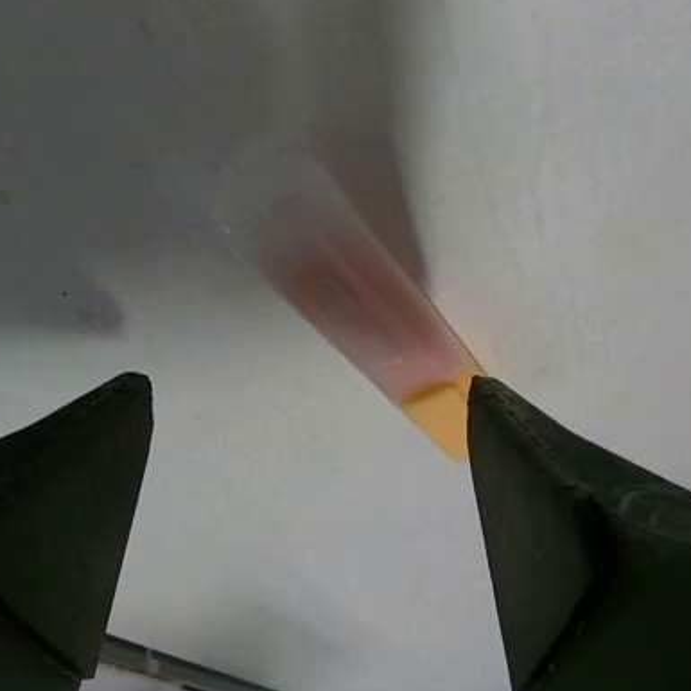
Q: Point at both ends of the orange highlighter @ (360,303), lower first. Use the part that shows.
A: (487,437) and (234,170)
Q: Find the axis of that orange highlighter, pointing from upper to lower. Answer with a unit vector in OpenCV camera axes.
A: (0.53, 0.51, 0.68)
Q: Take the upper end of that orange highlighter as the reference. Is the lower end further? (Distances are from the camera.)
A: yes
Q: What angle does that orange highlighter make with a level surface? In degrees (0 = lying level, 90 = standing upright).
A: 6 deg
